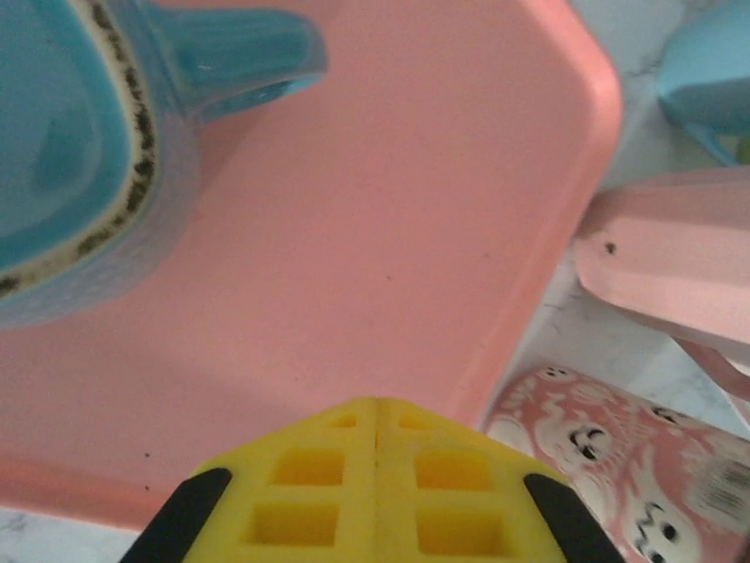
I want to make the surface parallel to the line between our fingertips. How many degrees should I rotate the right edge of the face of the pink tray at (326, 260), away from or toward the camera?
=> turn it toward the camera by 28 degrees
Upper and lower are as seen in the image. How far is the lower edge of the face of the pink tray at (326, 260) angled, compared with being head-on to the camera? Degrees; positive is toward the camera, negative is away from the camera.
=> -8
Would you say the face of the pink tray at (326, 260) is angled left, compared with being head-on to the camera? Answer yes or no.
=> no
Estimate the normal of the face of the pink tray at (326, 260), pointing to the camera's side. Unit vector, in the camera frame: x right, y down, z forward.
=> x=0.45, y=0.17, z=-0.88
